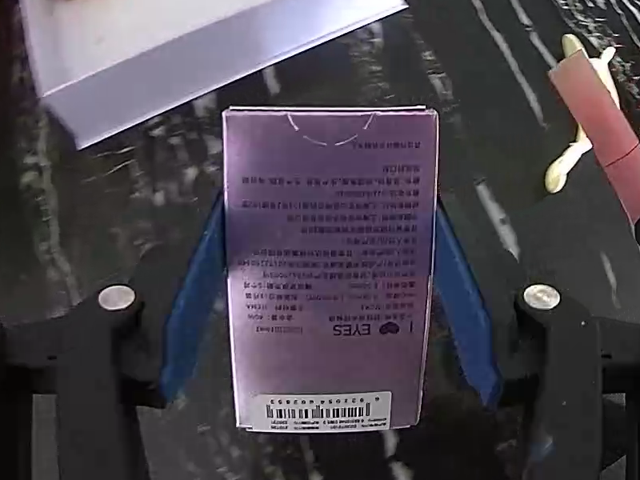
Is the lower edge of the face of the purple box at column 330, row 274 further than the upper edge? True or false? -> True.
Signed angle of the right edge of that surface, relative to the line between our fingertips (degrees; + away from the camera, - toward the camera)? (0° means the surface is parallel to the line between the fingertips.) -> 1
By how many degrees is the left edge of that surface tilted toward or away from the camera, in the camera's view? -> 2 deg toward.
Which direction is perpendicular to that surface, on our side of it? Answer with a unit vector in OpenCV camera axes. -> [0.02, 0.28, -0.96]
